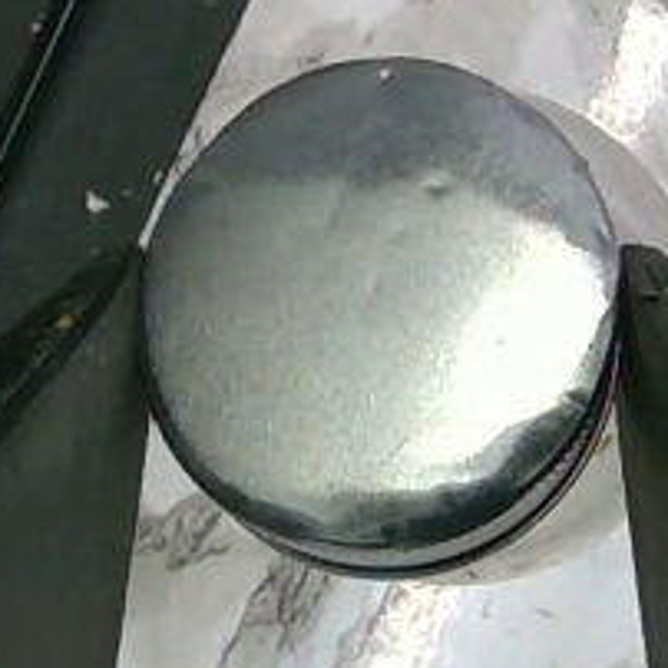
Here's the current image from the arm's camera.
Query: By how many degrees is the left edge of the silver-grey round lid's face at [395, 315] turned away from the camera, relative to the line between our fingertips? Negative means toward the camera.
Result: 4
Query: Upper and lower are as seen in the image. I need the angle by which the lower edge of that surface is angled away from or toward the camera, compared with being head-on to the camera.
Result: Toward the camera by 9°.
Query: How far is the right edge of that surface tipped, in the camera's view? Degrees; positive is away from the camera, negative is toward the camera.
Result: -6
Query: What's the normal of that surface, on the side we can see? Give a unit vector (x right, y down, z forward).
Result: x=-0.15, y=-0.15, z=-0.98
